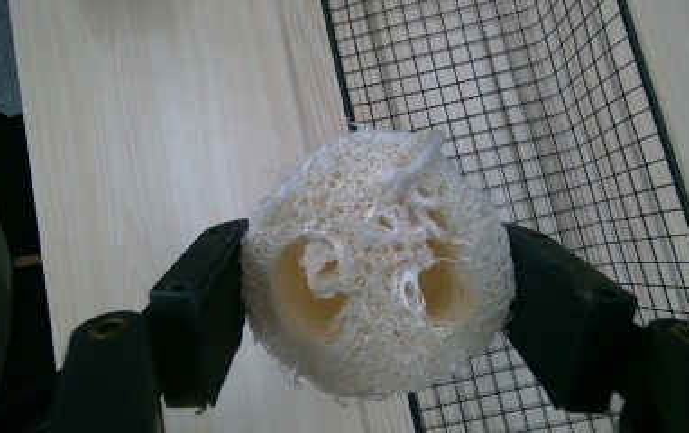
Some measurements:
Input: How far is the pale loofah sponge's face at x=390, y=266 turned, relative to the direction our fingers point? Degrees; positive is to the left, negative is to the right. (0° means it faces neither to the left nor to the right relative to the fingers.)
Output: 3
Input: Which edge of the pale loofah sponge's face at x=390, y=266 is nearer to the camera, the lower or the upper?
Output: Upper
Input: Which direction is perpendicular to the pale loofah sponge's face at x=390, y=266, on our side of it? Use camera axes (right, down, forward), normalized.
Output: x=-0.01, y=0.16, z=-0.99
